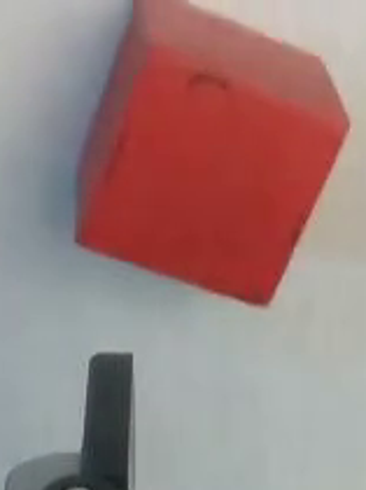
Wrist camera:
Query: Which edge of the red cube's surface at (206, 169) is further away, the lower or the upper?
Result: Lower
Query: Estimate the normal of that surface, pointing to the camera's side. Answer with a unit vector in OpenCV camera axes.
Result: x=0.05, y=0.42, z=-0.91
